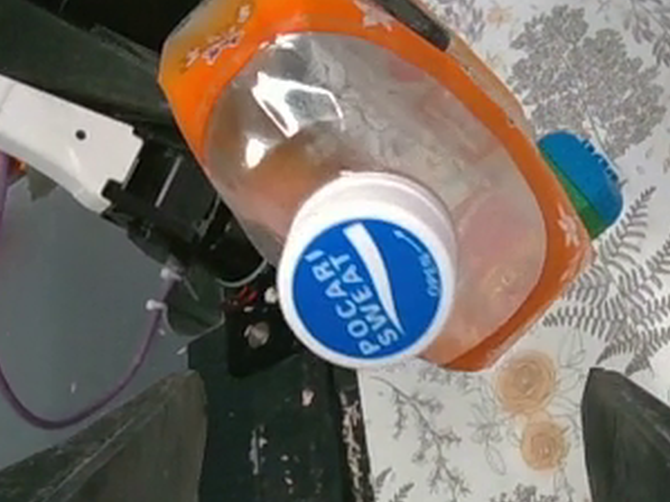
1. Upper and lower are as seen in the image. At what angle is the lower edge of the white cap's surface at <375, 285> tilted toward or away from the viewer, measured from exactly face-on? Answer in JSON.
{"direction": "away", "degrees": 20}
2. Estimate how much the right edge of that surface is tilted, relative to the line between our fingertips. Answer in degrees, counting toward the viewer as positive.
-3
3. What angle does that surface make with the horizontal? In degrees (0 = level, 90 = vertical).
59°.
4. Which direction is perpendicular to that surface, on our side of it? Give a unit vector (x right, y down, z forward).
[-0.02, 0.31, -0.95]
